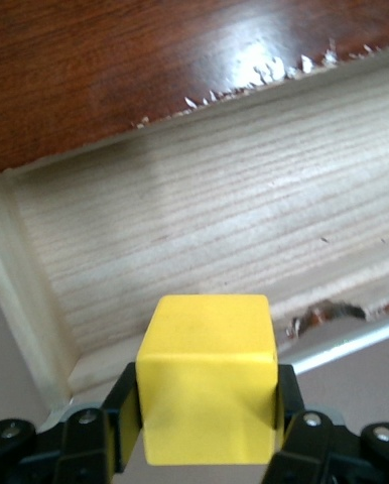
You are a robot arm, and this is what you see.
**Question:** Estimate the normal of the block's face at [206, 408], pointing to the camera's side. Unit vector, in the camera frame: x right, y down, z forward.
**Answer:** [-0.11, 0.26, -0.96]

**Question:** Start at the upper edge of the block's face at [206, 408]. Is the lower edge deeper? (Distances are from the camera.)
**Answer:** yes

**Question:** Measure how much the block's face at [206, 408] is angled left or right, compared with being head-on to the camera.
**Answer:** 5 degrees left

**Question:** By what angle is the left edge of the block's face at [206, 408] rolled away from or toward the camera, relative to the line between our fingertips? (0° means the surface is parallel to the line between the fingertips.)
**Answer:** 1 degree away

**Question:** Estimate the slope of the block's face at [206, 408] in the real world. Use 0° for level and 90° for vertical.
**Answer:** 13 degrees

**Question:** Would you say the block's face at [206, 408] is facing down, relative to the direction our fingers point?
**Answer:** yes

